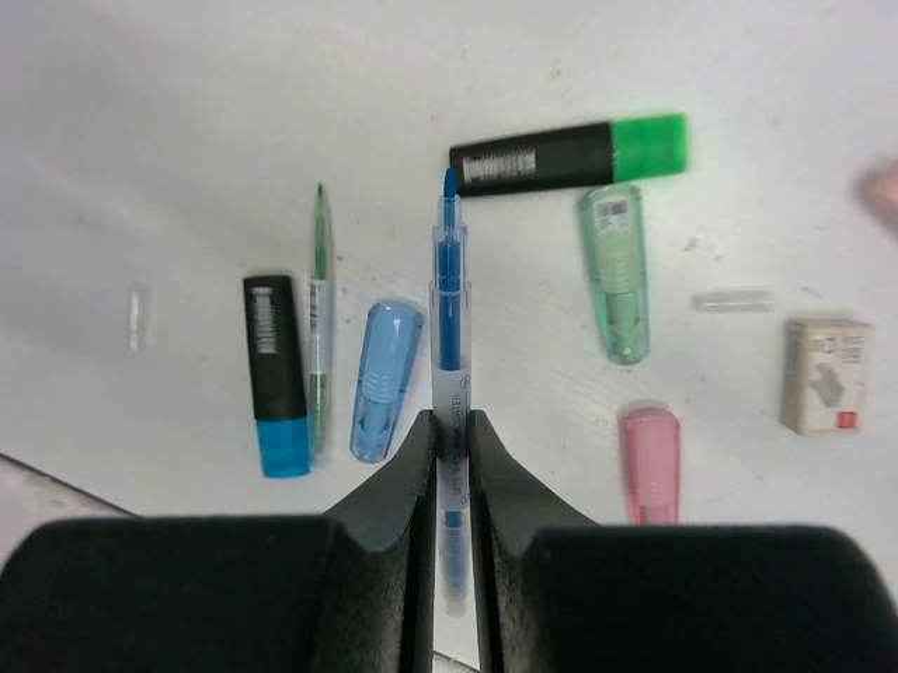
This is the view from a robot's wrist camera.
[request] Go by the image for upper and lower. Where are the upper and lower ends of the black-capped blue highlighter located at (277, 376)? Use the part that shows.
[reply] (267, 275) and (287, 478)
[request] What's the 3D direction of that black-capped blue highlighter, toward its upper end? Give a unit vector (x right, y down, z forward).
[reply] [-0.04, -0.99, -0.16]
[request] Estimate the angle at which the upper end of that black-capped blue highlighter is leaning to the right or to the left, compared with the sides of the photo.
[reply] 6° to the left.
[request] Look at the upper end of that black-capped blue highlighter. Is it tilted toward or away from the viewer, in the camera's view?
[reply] Toward the viewer.
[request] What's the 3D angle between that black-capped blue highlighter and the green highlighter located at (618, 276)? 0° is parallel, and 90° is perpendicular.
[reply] 10°.
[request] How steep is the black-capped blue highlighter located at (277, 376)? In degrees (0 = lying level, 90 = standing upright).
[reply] 3°.
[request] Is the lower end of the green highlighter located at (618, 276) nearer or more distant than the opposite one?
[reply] More distant.
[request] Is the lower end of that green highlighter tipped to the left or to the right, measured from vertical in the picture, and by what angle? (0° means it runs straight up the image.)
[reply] 7° to the right.
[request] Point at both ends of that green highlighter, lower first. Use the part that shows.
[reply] (628, 364) and (608, 186)
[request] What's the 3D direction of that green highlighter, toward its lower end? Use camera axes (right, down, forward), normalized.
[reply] [0.19, 0.95, 0.24]
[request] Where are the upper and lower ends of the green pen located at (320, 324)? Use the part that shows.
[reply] (321, 184) and (320, 461)
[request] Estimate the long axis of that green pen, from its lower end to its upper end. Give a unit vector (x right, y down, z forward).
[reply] [0.06, -0.98, -0.21]
